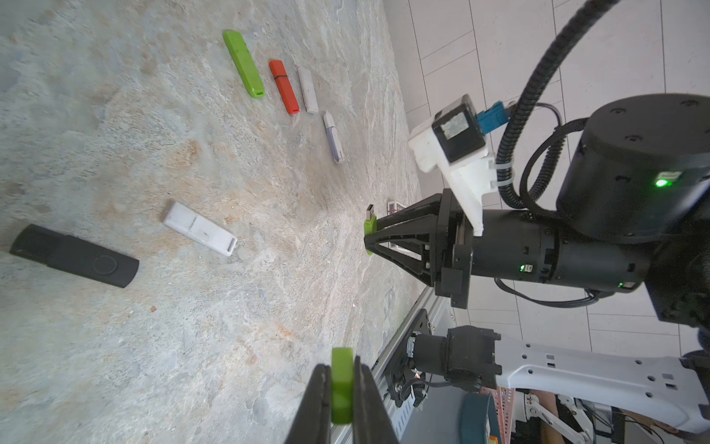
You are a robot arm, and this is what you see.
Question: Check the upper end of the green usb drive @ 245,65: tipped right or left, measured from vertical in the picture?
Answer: left

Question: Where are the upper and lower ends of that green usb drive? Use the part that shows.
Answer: 228,29 and 259,97

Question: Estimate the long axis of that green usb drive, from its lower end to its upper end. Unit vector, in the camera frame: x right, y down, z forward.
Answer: [-0.37, -0.87, -0.33]

